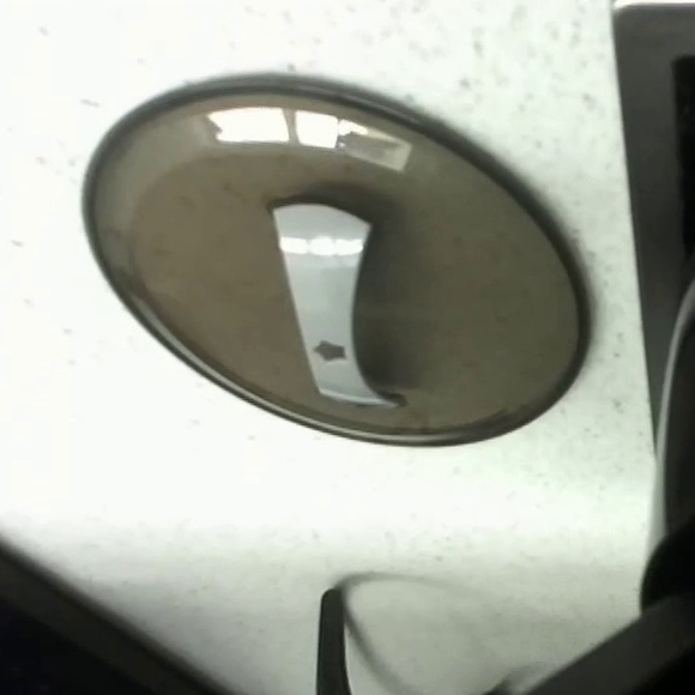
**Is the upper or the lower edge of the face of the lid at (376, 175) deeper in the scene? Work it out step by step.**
Normal (right, down, forward): [-0.28, 0.74, -0.61]
Result: lower

